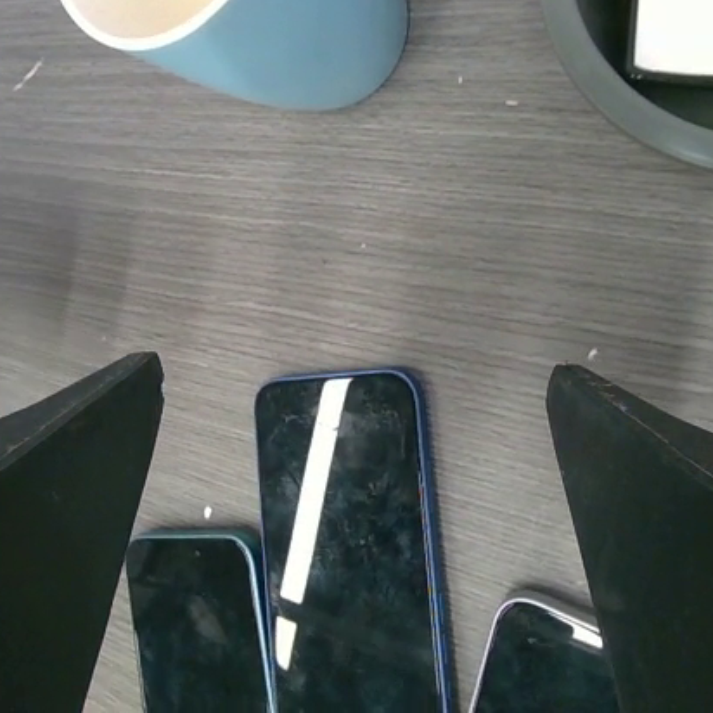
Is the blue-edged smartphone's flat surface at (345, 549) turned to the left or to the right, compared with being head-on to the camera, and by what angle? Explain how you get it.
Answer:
Normal (right, down, forward): x=-0.44, y=0.03, z=-0.90
Result: to the left by 28 degrees
